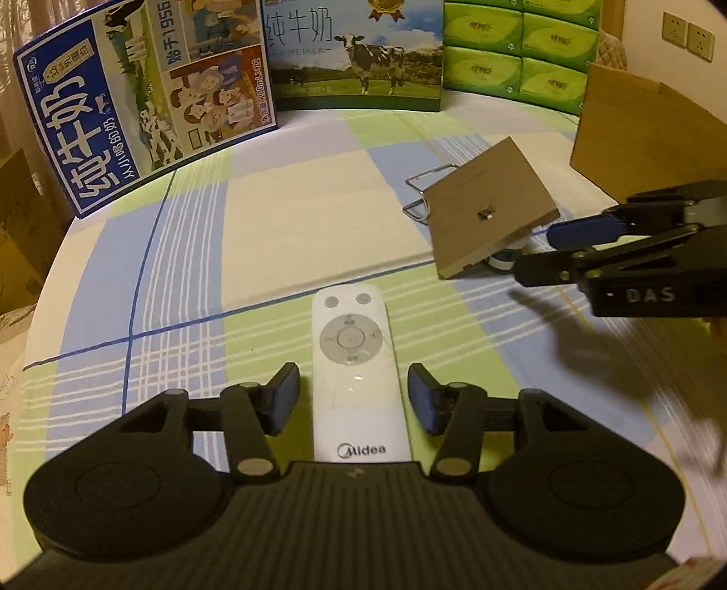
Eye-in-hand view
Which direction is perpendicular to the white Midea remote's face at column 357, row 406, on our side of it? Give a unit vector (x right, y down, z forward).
[-0.01, -0.65, -0.76]

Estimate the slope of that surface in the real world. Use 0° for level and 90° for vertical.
1°

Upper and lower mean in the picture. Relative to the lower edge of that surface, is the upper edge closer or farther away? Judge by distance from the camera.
farther away

